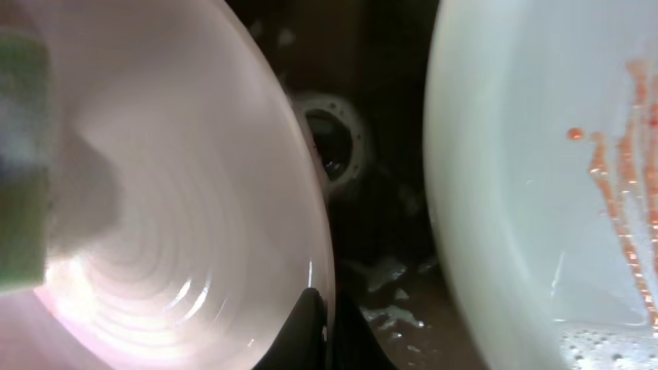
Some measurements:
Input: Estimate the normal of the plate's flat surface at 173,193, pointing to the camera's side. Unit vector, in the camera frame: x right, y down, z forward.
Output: (-0.25, 0.20, -0.95)
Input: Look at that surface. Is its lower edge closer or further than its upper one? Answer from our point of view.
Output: further
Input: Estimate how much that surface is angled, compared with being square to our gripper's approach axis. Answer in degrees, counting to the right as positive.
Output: -15
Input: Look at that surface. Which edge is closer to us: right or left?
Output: right
